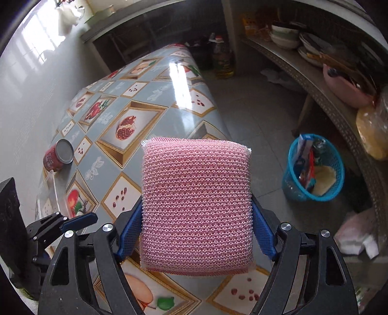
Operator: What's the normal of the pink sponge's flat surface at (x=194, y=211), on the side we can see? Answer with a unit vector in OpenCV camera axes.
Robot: [-0.04, -0.33, -0.94]
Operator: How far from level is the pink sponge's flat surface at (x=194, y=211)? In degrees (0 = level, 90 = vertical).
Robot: 15°
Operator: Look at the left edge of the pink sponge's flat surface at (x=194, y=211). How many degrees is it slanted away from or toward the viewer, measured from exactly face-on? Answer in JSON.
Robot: {"direction": "away", "degrees": 2}
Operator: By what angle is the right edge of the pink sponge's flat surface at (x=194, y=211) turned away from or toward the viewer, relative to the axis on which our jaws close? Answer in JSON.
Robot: {"direction": "toward", "degrees": 1}
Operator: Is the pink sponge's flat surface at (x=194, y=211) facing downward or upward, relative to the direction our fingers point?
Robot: up
